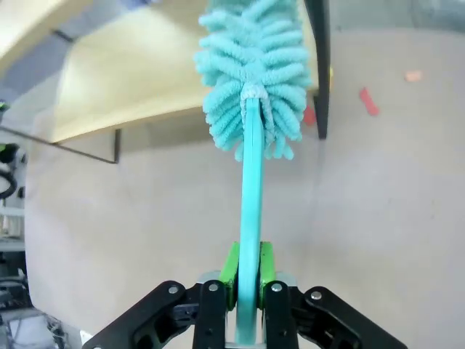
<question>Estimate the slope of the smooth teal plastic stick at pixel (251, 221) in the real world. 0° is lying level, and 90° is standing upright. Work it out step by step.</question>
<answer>Ends: upper (254, 98); lower (245, 343)
Axis, lower to upper (right, down, forward): [0.04, -0.98, 0.18]
Up: [-0.29, -0.14, -0.95]
Result: 3 degrees</answer>
